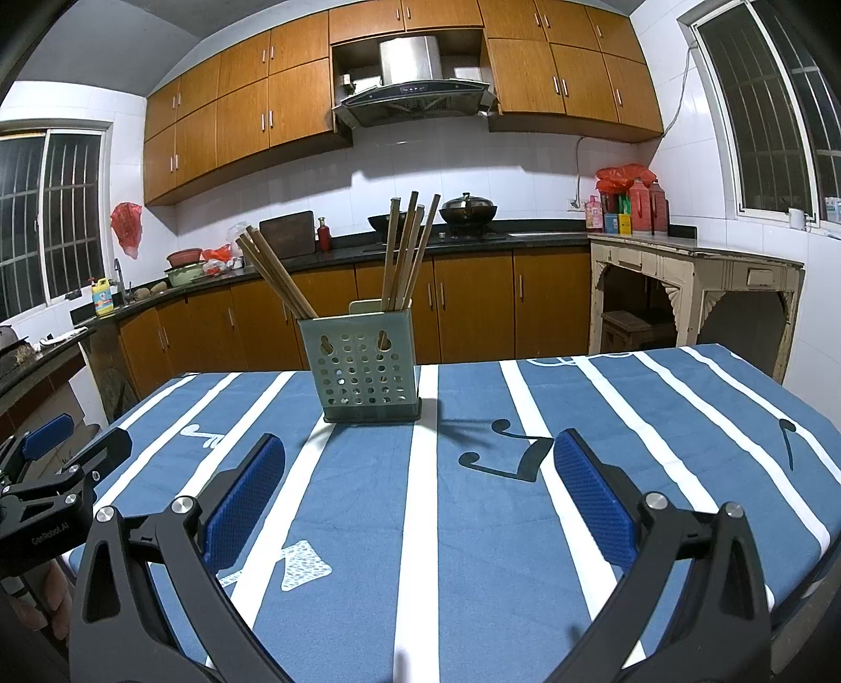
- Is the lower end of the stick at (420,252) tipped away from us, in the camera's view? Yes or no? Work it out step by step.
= Ends: lower (403,310); upper (438,194)
Axis, upper to lower (right, down, forward): [-0.28, 0.87, 0.41]
Result: yes
